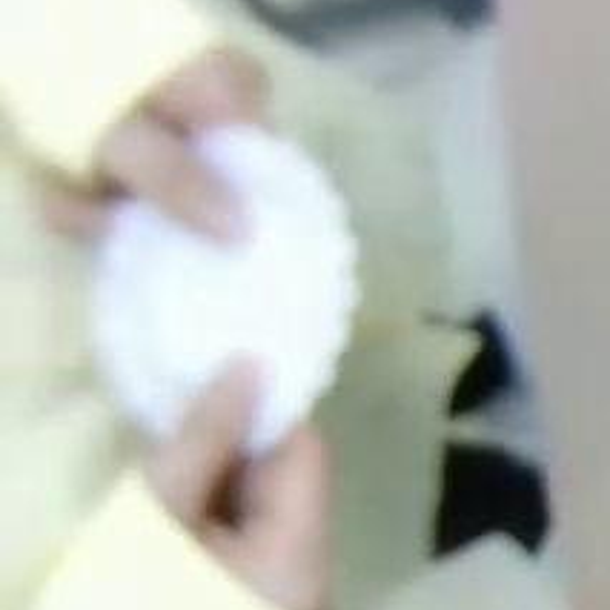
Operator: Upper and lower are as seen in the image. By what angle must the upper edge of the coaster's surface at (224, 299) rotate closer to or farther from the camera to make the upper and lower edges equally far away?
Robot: Turn it closer to the camera by 5°.
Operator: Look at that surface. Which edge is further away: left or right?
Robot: The left edge.
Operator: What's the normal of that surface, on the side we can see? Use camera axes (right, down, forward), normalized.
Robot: [-0.34, -0.08, -0.94]
